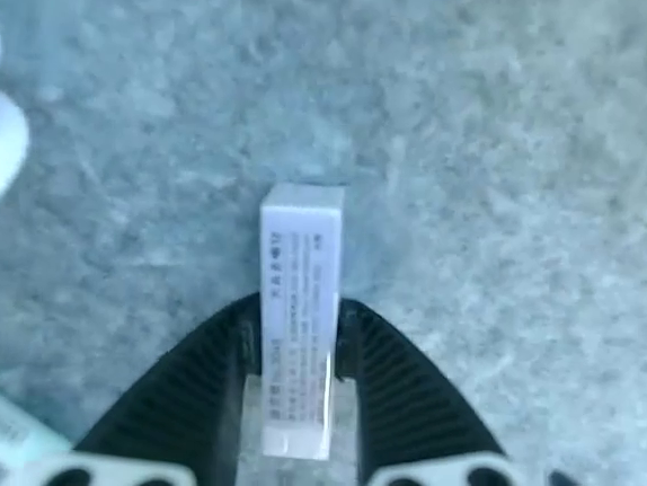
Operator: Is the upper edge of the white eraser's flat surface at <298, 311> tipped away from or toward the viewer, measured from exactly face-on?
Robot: toward the viewer
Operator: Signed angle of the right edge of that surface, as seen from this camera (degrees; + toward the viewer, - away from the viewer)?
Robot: 7
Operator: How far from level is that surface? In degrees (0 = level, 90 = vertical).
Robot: 6 deg
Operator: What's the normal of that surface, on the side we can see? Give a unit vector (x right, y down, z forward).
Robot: [-0.06, 0.46, -0.88]
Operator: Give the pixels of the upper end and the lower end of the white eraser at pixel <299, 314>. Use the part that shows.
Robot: <302, 184> and <295, 459>
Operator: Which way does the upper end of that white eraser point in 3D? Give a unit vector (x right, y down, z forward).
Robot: [0.04, -0.88, -0.46]
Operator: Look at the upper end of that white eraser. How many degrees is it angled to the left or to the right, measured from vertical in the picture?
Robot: 2 deg to the right
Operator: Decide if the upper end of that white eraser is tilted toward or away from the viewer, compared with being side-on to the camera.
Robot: toward the viewer
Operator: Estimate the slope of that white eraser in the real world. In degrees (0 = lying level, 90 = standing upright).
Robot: 5 deg
